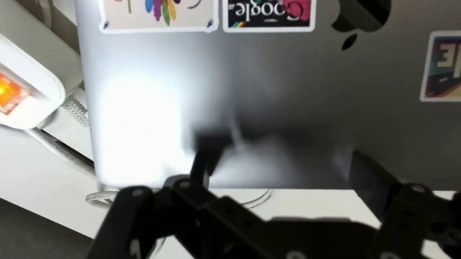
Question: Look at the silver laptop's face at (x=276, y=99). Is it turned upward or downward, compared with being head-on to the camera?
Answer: down

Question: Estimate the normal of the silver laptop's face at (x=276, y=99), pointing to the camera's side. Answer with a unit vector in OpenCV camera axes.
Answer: (-0.02, 0.31, -0.95)

